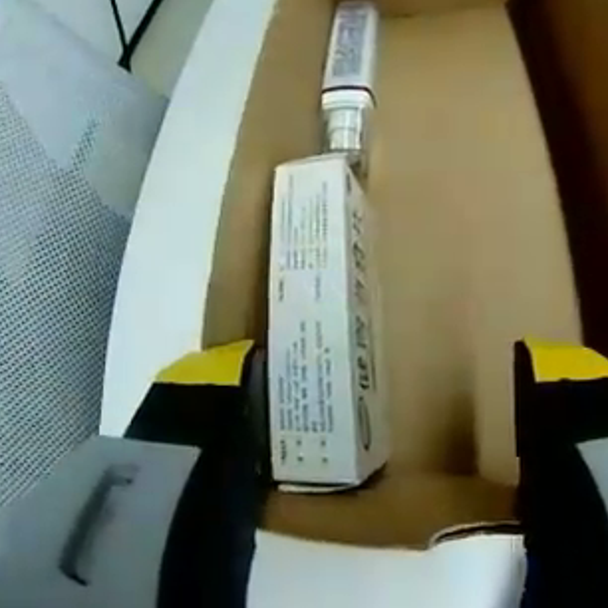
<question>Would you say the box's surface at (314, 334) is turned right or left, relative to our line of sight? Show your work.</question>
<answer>Normal (right, down, forward): (-0.32, -0.24, -0.92)
Result: left</answer>
